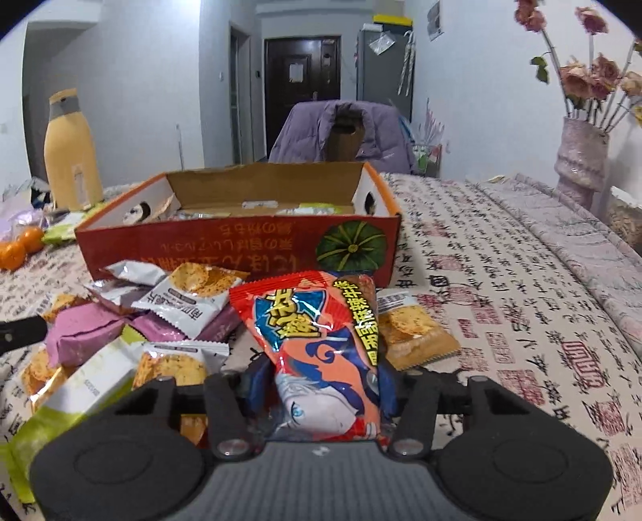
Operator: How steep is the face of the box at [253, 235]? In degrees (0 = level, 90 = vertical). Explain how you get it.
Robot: Normal (right, down, forward): (-0.01, 0.53, -0.85)
Up: (0.00, -0.86, -0.50)
Result: 88°.
